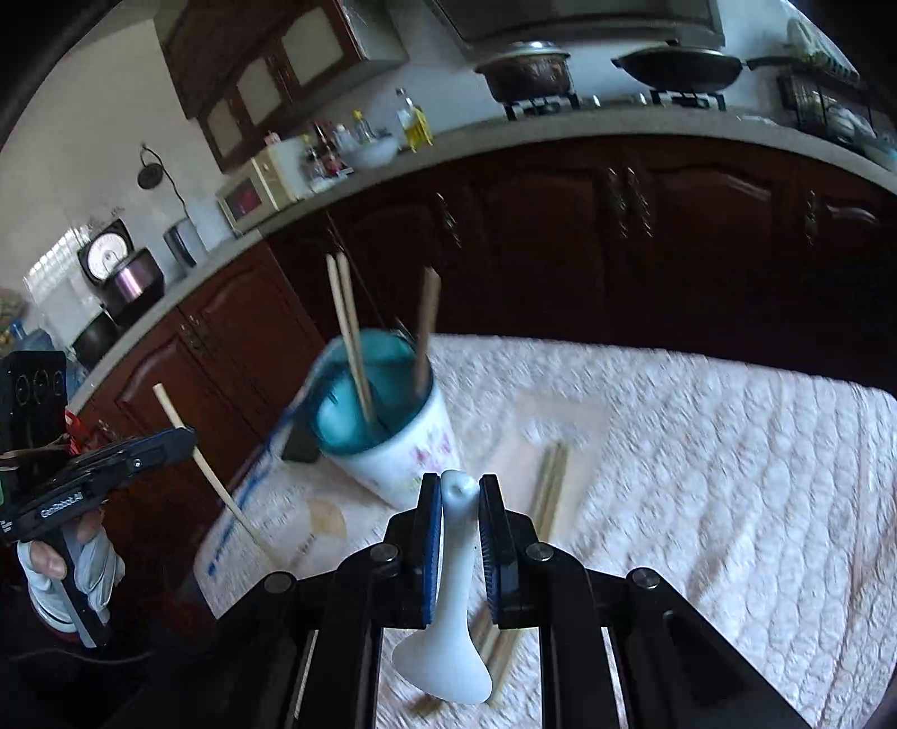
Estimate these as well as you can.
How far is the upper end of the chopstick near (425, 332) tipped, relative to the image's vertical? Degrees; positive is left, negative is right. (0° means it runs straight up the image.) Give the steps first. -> Ends: upper (434, 267); lower (417, 397)
Result: -8
